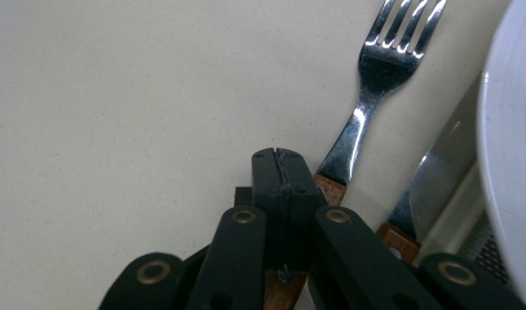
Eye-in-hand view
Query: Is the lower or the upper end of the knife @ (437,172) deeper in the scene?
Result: upper
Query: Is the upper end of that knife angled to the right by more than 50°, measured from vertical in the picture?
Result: no
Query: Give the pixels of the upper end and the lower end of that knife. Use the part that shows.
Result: (486,79) and (394,255)
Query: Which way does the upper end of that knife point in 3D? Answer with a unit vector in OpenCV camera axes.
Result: (0.53, -0.83, 0.16)
